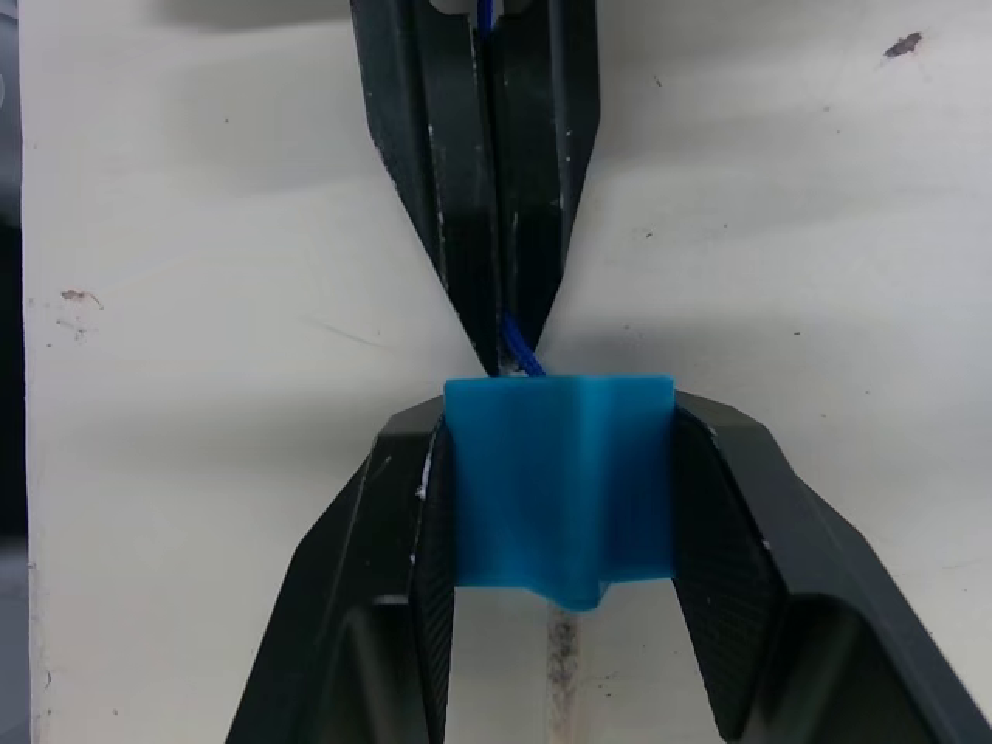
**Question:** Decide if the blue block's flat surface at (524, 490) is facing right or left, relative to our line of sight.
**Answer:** left

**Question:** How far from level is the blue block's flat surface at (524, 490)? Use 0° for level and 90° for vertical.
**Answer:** 17 degrees

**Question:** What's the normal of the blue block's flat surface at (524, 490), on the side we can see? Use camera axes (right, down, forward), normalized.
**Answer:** [-0.31, 0.00, -0.95]

